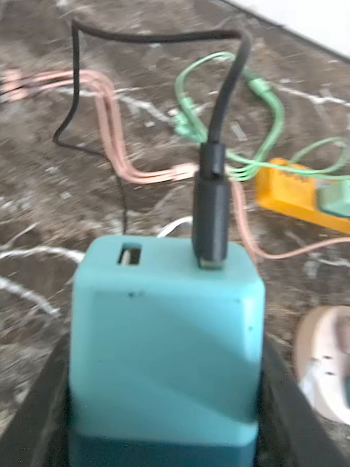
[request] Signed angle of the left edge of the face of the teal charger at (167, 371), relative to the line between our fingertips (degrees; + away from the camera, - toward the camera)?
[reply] 1
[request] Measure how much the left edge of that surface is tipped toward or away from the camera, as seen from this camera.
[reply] toward the camera by 2°
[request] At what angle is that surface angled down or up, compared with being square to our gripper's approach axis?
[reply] up by 22°
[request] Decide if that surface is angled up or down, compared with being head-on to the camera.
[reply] down
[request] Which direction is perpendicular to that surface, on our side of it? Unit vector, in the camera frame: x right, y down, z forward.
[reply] [0.05, 0.29, -0.96]
